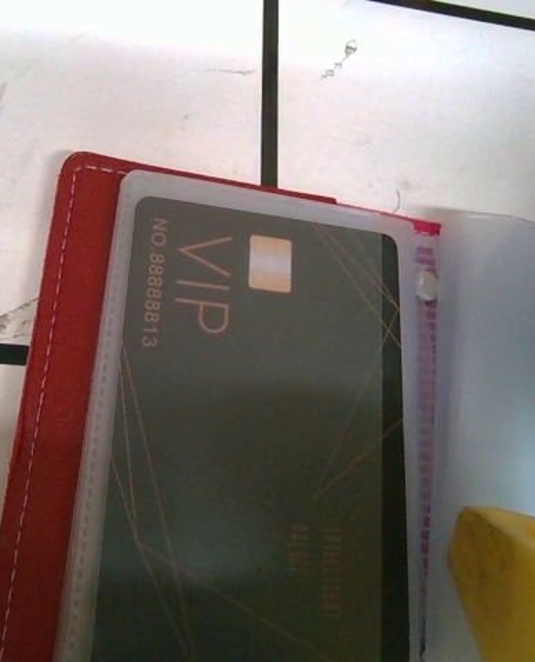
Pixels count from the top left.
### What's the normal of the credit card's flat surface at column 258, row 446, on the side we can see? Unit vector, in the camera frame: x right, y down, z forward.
(0.31, -0.24, -0.92)

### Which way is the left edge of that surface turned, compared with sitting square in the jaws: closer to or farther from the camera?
Closer.

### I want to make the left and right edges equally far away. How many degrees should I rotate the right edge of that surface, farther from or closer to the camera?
Turn it 17° closer to the camera.

